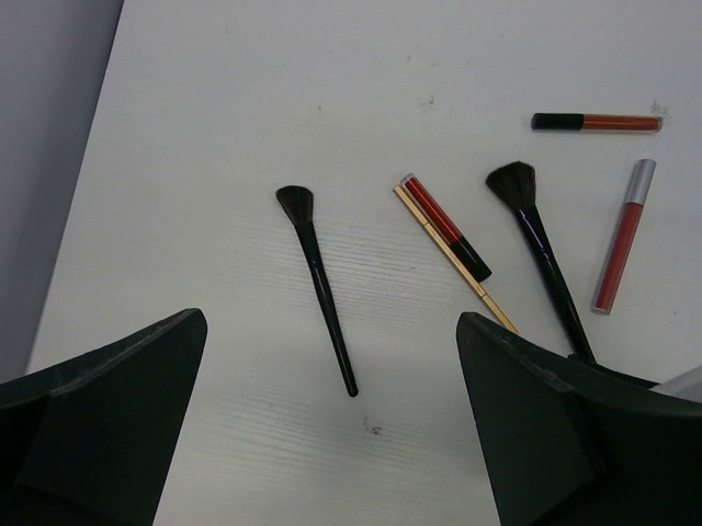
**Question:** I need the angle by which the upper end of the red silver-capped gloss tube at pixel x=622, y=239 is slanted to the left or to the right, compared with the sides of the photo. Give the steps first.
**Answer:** Ends: upper x=648, y=159; lower x=599, y=313
Result: 18 degrees to the right

